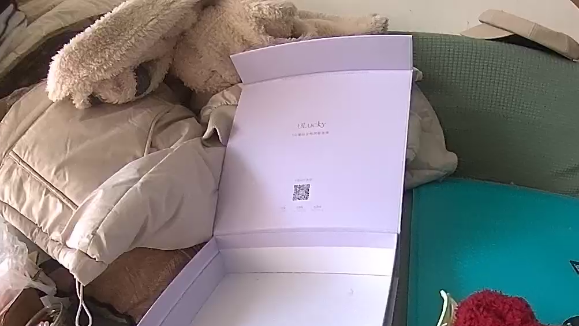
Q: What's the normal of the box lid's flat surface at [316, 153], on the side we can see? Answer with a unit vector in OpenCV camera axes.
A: [-0.34, -0.40, -0.85]
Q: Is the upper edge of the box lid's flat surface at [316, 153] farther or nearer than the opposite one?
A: farther
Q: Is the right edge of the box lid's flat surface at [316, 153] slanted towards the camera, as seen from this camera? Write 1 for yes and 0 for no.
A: 1
